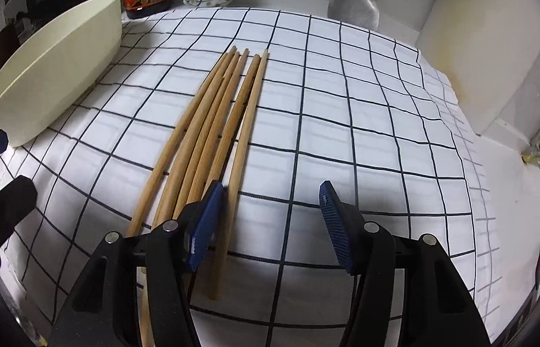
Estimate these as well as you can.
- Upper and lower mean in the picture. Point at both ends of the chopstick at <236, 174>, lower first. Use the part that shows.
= <214, 299> and <266, 49>
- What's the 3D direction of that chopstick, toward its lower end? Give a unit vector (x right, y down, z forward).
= x=-0.10, y=0.88, z=-0.47
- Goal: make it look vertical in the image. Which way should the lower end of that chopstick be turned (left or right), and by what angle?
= turn it right by 12°
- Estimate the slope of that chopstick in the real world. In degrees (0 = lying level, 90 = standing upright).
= 0°
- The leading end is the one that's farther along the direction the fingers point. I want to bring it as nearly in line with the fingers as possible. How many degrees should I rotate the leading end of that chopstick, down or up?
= turn it down by 38°
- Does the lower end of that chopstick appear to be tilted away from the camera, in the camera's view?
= nope
